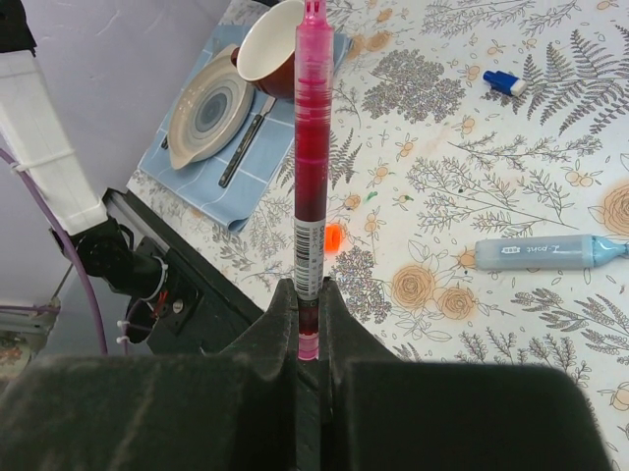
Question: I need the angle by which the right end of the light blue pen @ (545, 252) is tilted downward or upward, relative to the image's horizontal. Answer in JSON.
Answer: {"direction": "up", "degrees": 3}

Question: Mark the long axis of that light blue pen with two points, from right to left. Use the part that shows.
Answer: (628, 248) and (475, 256)

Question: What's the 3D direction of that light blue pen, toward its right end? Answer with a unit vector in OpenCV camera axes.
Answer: [0.82, -0.09, -0.56]

